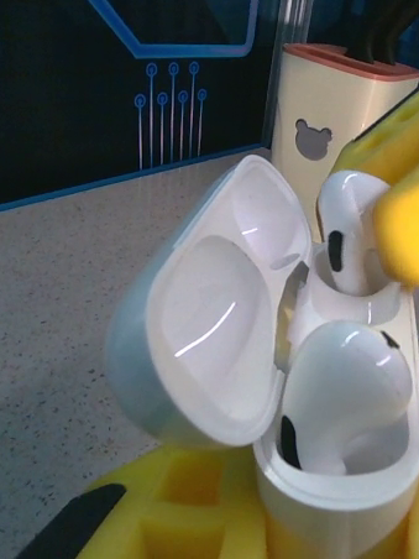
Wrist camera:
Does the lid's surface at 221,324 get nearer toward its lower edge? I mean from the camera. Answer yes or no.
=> Yes.
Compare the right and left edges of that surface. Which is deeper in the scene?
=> The right edge.
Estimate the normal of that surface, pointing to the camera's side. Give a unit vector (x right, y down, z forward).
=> [0.62, -0.44, -0.65]
